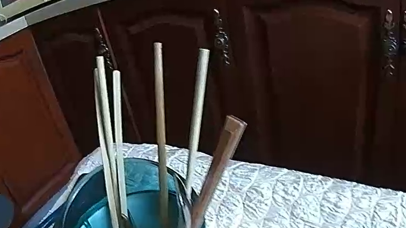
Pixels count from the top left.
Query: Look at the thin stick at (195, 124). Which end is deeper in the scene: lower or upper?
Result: Lower
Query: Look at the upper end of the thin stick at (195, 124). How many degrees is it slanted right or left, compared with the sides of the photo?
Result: 7° right
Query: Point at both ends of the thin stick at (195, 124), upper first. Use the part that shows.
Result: (205, 48) and (186, 200)
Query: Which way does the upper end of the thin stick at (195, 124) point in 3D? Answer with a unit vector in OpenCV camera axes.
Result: [0.12, -0.96, -0.25]
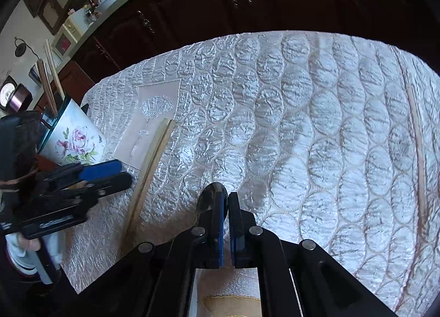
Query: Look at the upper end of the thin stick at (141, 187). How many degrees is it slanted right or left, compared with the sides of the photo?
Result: 20° right
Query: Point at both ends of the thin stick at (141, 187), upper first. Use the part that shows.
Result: (171, 119) and (120, 258)
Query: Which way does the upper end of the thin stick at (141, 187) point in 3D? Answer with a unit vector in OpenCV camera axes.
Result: [0.27, -0.89, 0.36]
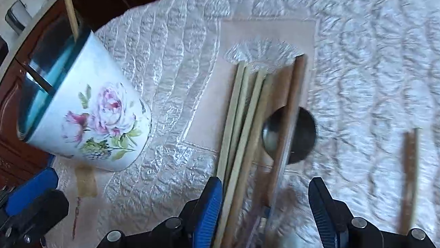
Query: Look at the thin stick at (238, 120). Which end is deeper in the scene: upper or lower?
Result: Upper
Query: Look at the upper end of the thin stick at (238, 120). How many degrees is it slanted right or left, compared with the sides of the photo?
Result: 11° right
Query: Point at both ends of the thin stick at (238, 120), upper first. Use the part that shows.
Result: (249, 66) and (228, 175)
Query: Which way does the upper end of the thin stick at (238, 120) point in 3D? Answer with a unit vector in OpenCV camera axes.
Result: [0.20, -0.91, 0.35]
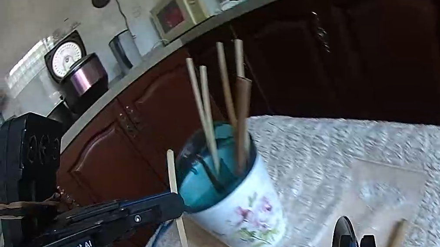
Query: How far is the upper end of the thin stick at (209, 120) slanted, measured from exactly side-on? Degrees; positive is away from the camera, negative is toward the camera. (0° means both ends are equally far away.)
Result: 4
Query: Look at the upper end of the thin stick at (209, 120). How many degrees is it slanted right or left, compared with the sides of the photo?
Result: 8° left
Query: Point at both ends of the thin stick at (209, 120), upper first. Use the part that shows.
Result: (203, 65) and (218, 174)
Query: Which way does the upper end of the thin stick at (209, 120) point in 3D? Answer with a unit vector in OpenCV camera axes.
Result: [-0.18, -0.98, 0.05]
